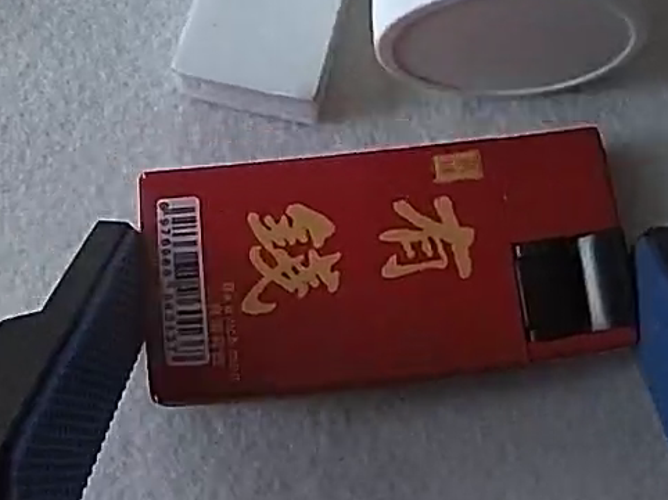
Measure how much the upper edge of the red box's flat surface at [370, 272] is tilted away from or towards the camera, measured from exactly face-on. Away by 11 degrees
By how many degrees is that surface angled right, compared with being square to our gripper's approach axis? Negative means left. 0
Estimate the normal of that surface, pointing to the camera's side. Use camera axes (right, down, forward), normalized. x=-0.05, y=-0.22, z=-0.97
